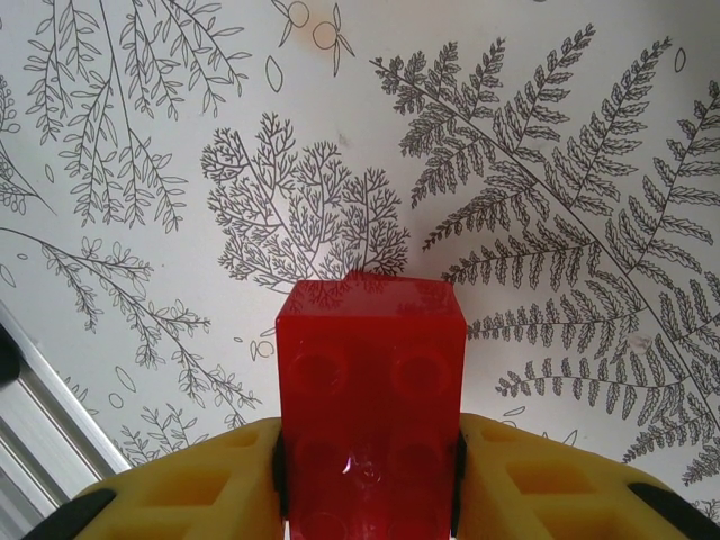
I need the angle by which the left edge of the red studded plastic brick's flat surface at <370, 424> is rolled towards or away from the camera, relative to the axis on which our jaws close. 1 degree away from the camera
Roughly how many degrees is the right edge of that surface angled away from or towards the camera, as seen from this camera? 0 degrees
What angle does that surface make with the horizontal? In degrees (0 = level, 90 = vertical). 11 degrees
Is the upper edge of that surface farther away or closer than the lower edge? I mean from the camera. closer
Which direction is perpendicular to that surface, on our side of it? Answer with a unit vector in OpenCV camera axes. x=-0.02, y=0.17, z=-0.98
